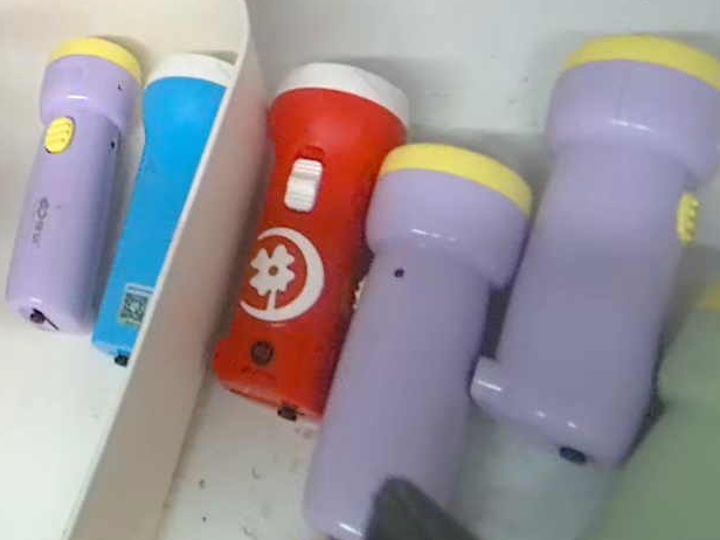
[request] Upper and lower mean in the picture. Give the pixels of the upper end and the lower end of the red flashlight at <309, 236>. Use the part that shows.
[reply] <345, 65> and <272, 412>
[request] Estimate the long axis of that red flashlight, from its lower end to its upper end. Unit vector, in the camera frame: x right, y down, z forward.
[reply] (0.22, -0.94, 0.27)
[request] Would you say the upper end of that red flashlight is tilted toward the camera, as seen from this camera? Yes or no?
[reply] no
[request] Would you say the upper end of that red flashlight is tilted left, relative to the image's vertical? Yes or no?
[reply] no
